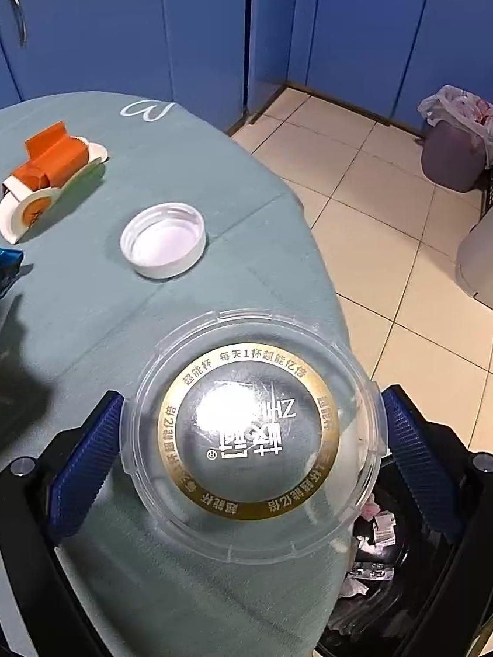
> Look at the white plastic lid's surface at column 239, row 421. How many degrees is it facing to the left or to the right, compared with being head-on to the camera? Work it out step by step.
Normal (right, down, forward): x=-0.03, y=-0.34, z=-0.94
Result: 3° left
